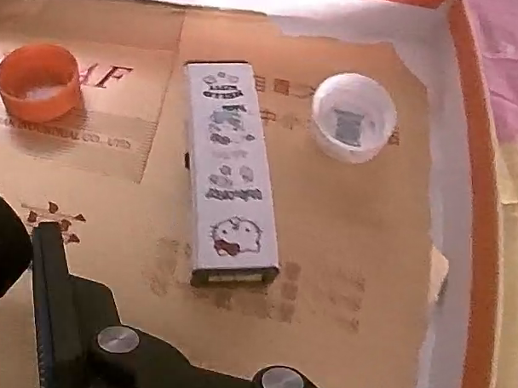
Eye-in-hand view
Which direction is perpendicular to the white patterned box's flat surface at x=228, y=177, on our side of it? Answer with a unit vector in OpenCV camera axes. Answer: [0.16, -0.48, -0.86]
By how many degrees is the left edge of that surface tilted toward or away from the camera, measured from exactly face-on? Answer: toward the camera by 7°
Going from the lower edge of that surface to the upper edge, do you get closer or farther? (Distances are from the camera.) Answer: farther
